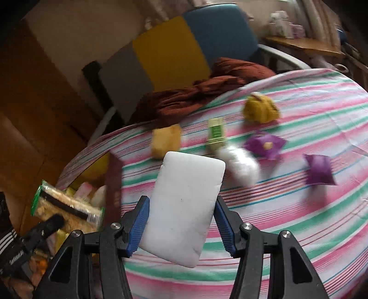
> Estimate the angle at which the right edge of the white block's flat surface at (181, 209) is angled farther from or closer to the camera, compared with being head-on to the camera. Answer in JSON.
{"direction": "closer", "degrees": 12}
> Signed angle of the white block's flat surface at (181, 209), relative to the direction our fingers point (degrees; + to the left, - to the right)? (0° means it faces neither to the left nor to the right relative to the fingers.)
16
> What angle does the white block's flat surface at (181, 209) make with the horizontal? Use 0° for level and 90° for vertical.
20°
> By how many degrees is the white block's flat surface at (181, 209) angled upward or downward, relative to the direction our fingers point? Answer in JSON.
{"direction": "up", "degrees": 37}
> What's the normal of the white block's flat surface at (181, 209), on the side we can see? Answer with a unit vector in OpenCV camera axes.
x=-0.20, y=-0.44, z=-0.88
